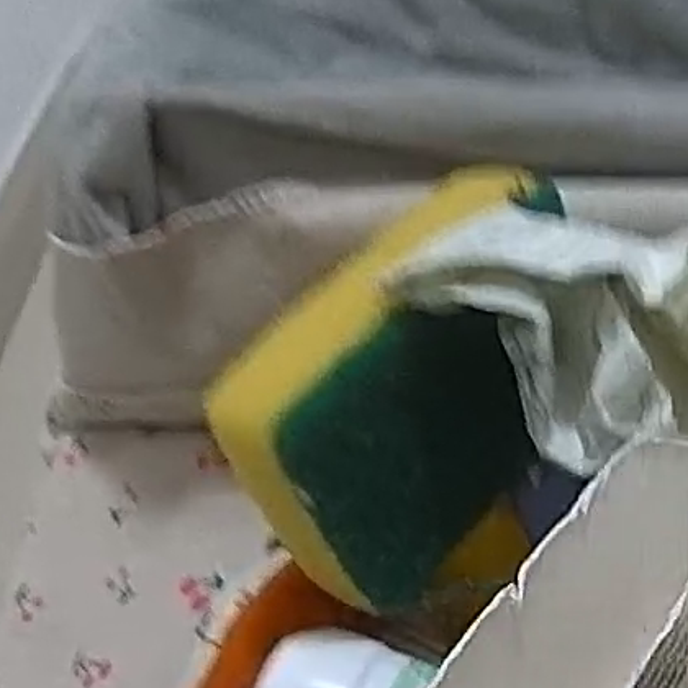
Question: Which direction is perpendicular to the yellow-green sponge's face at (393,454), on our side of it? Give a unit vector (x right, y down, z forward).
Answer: (0.47, 0.28, -0.84)

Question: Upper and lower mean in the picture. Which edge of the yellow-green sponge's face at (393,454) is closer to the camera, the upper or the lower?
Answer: upper

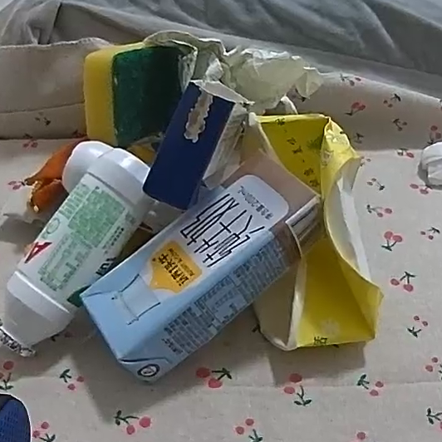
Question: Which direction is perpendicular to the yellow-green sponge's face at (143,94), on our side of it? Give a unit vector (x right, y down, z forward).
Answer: (0.72, 0.28, -0.63)

